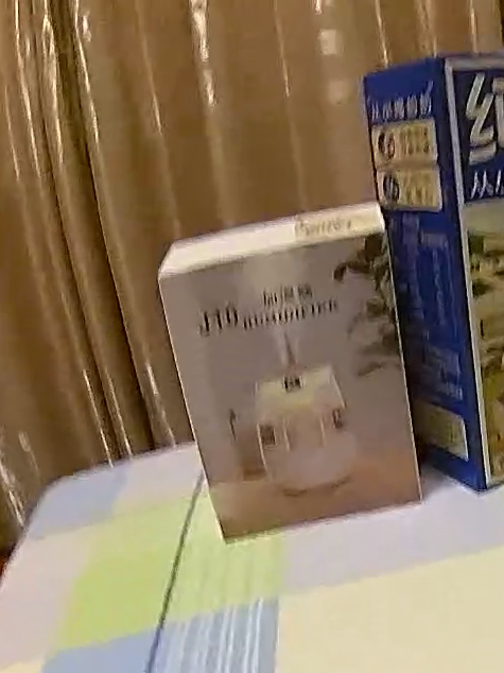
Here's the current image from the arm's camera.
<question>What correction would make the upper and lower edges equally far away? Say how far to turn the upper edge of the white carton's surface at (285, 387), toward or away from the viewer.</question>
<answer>turn it 18° away from the viewer</answer>
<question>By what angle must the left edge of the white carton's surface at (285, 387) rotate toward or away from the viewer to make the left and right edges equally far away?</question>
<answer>turn it 2° toward the viewer</answer>
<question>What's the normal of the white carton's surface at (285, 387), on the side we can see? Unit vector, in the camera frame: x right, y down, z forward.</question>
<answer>[-0.07, 0.24, -0.97]</answer>
